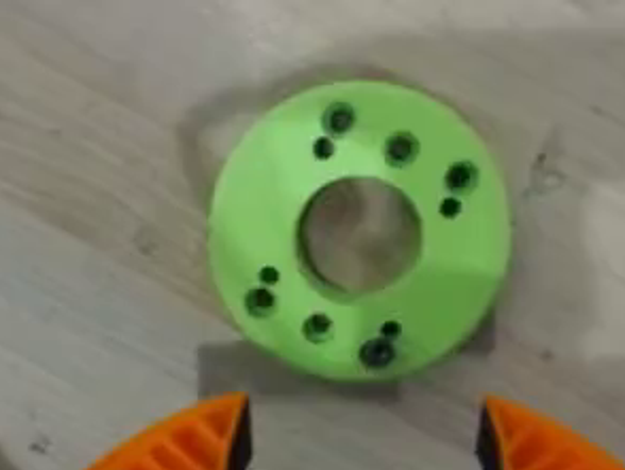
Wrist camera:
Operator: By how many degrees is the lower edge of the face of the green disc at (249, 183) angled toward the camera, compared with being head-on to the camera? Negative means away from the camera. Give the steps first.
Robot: Normal (right, down, forward): x=-0.08, y=0.14, z=-0.99
Result: -5
